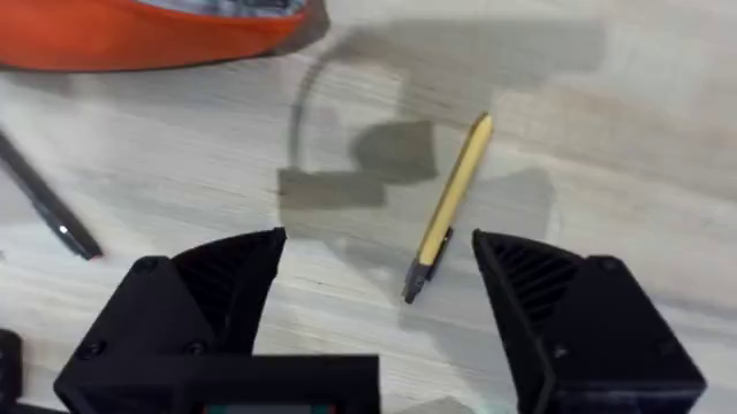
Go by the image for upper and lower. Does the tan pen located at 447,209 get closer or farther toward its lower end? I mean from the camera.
farther
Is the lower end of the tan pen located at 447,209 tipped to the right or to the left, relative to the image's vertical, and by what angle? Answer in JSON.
{"direction": "left", "degrees": 23}
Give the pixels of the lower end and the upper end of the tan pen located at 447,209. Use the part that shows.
408,303 and 487,113
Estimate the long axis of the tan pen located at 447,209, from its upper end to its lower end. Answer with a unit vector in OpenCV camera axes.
x=-0.32, y=0.90, z=0.30
